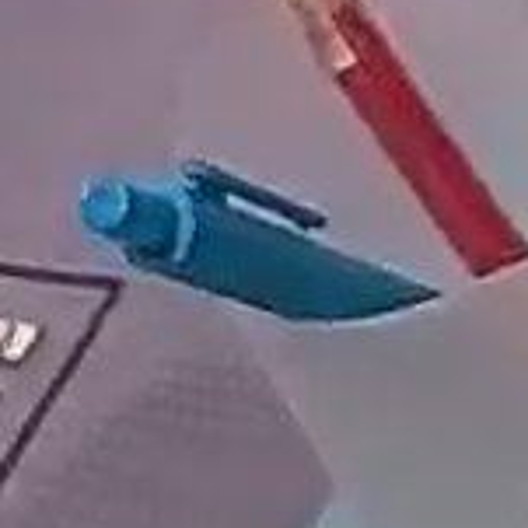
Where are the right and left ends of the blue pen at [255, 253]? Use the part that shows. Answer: [432, 309] and [80, 195]
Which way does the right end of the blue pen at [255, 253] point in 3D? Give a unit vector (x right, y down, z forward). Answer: [0.63, 0.19, 0.75]
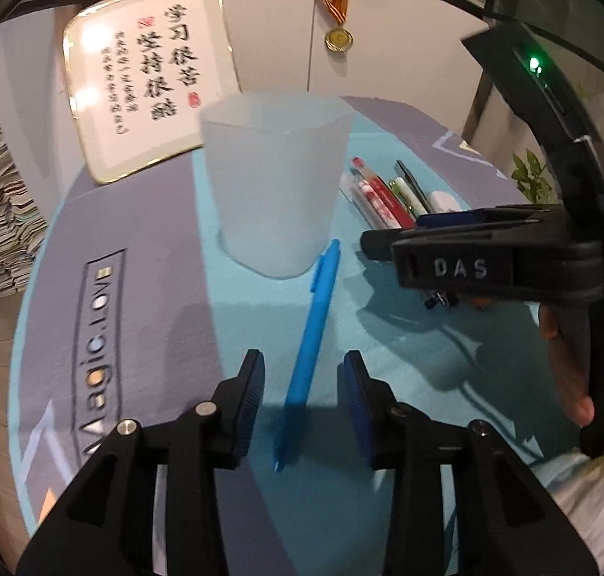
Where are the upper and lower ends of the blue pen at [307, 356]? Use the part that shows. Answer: [333, 239] and [279, 472]
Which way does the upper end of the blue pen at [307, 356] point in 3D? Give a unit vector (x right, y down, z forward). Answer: [0.22, -0.82, 0.53]
